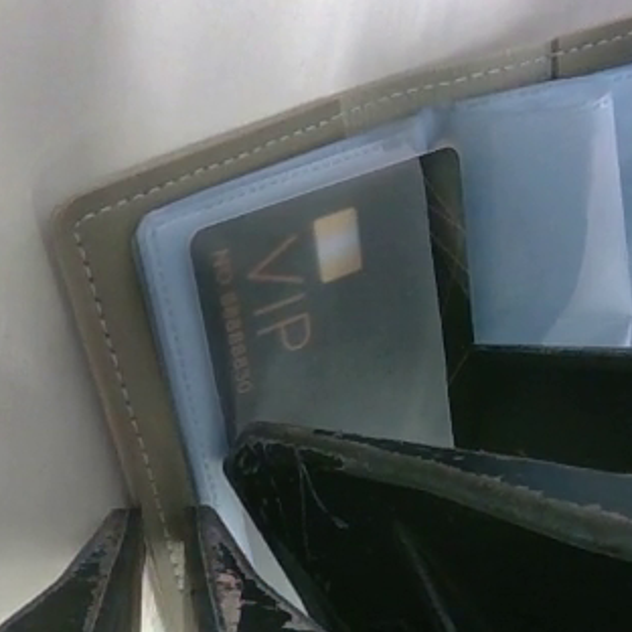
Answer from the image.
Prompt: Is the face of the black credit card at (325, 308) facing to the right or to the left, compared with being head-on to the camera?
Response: right

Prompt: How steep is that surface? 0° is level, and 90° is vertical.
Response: 5 deg

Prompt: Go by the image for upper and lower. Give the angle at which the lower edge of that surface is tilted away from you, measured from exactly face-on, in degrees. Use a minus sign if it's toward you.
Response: 9

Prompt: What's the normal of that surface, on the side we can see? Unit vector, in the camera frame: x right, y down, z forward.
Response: (0.57, 0.13, -0.81)

